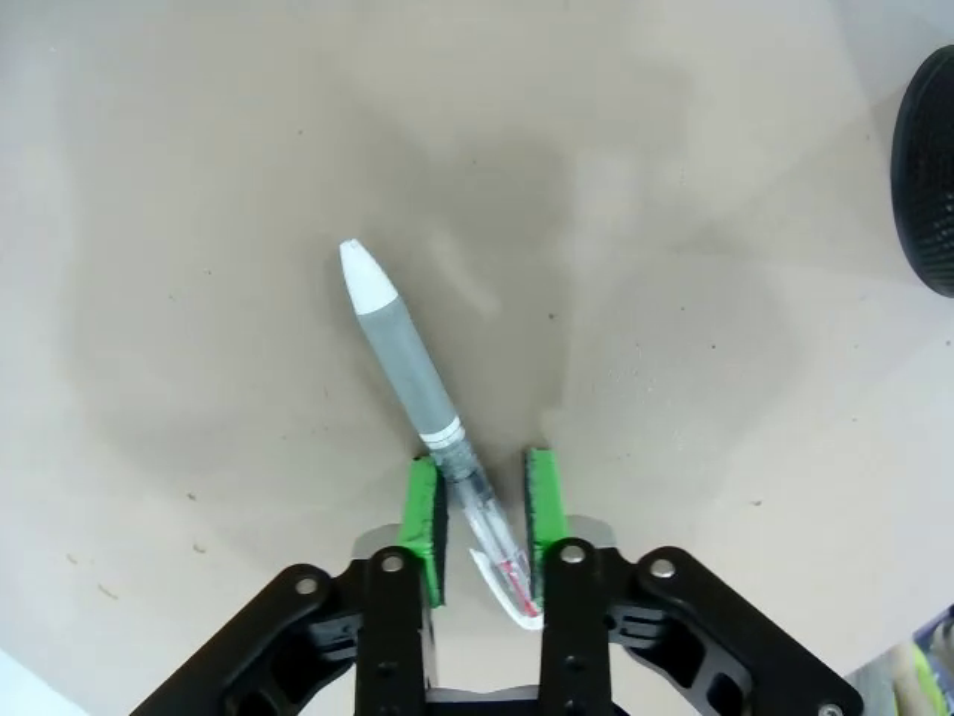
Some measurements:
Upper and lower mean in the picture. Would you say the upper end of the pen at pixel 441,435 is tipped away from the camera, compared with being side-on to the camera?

No.

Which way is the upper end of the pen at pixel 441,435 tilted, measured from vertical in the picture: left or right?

Left.

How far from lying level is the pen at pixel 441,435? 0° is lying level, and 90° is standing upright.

1°.

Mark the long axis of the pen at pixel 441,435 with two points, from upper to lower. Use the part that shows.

348,240 and 540,627

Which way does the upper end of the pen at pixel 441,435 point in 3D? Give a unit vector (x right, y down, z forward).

[-0.34, -0.83, -0.45]

